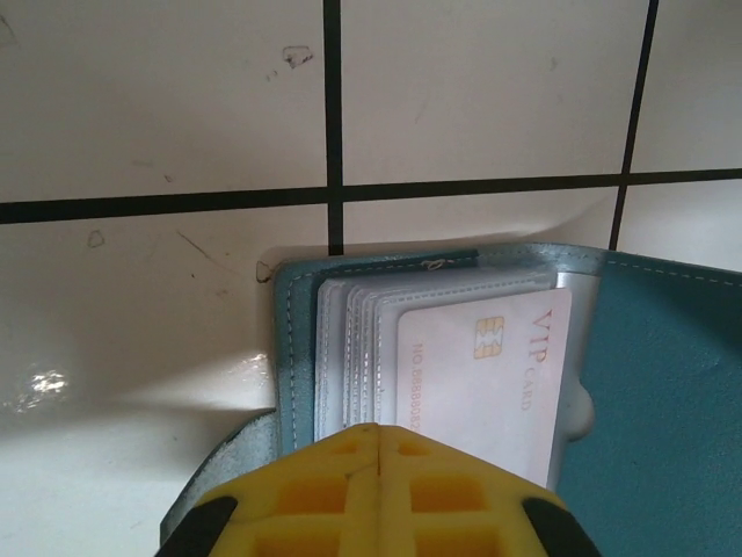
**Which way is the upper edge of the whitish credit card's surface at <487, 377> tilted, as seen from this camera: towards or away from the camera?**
Towards

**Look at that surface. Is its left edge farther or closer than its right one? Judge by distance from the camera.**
Closer

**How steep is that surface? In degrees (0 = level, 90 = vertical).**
3 deg

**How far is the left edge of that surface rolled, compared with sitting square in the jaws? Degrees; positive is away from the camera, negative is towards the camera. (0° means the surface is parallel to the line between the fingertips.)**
-26

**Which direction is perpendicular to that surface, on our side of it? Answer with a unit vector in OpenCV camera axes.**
[0.44, 0.23, -0.87]

